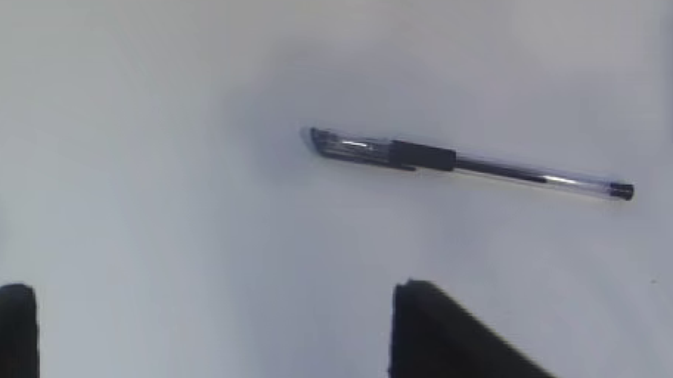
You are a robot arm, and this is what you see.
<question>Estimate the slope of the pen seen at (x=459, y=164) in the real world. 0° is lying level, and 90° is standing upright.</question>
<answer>3 degrees</answer>
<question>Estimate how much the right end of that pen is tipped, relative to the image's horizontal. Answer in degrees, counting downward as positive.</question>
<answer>9</answer>
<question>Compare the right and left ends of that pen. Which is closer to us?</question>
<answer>the left end</answer>
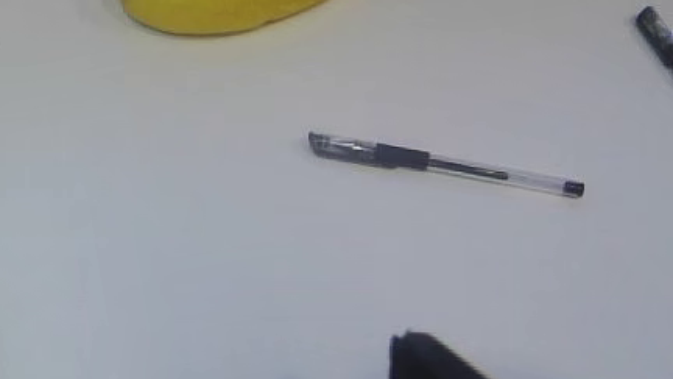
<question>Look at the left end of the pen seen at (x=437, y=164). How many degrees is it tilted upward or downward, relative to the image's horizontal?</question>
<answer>10 degrees upward</answer>
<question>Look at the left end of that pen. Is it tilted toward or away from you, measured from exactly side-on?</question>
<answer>toward me</answer>
